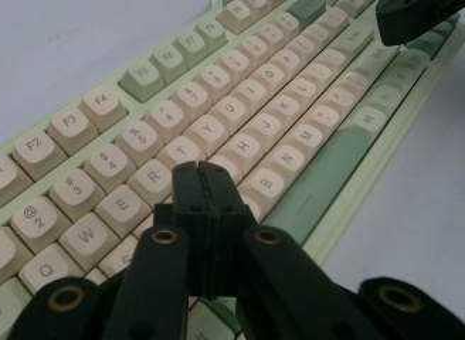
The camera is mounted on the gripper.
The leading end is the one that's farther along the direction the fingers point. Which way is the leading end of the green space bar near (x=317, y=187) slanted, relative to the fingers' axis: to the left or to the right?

right

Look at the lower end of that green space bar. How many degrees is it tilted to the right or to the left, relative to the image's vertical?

left by 38 degrees

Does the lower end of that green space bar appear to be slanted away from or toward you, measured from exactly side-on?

toward

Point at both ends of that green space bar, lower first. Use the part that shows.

(x=278, y=236) and (x=358, y=133)

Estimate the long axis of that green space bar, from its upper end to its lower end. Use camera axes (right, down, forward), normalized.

[-0.58, 0.59, -0.56]

